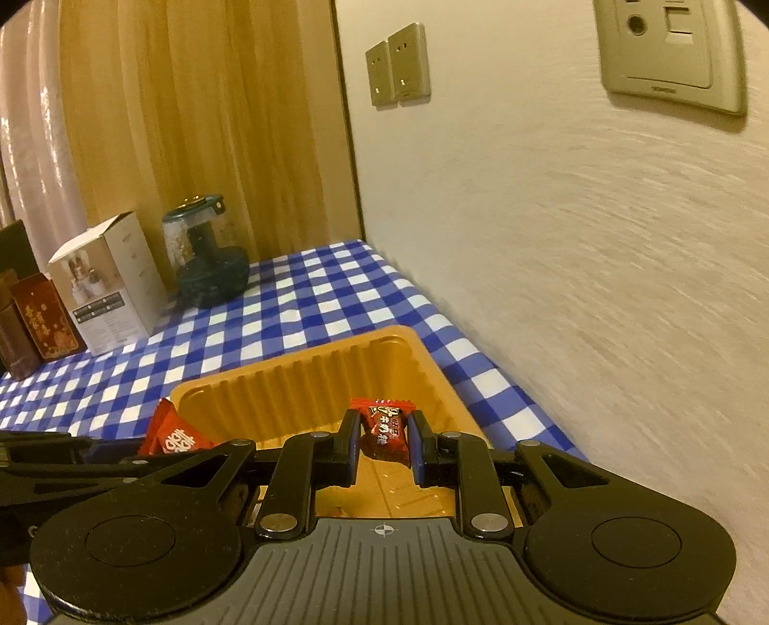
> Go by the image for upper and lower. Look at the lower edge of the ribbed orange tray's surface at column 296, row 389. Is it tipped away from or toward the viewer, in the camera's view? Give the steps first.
Normal (right, down, forward): x=0.24, y=0.22, z=-0.94
Result: away from the viewer
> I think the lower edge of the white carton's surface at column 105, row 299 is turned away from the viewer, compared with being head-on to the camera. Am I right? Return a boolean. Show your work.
Normal (right, down, forward): x=0.26, y=0.48, z=-0.84
Result: true
